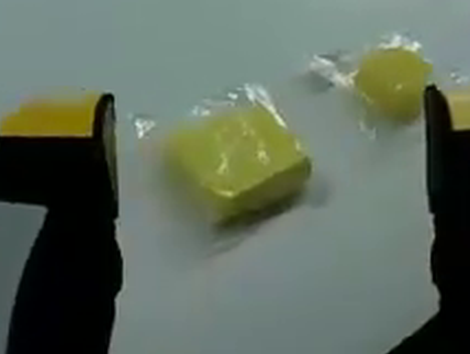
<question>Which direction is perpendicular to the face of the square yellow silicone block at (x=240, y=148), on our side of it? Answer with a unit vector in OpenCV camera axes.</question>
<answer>[0.15, -0.56, -0.81]</answer>
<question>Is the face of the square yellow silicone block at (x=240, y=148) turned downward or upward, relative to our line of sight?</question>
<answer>Upward.</answer>
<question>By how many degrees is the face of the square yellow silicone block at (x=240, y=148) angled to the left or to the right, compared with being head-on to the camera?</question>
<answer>To the right by 12°.</answer>
